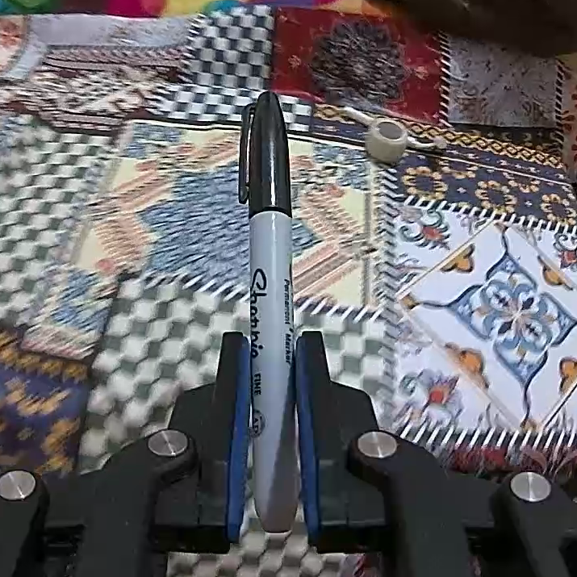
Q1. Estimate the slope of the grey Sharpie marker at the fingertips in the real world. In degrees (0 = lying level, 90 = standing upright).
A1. 7°

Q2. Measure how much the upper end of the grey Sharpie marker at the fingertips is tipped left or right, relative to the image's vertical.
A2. Left by 2°

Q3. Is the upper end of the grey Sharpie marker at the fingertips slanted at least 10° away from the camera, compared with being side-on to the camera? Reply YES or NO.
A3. YES

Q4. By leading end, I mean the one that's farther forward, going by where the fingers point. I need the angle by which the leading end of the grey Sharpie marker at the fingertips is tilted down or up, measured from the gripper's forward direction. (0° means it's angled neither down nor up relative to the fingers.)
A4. Up by 43°

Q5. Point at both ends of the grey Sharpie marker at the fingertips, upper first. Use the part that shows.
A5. 263,91 and 278,532

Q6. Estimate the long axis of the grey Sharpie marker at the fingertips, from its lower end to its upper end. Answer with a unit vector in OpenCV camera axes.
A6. x=-0.05, y=-0.91, z=0.41

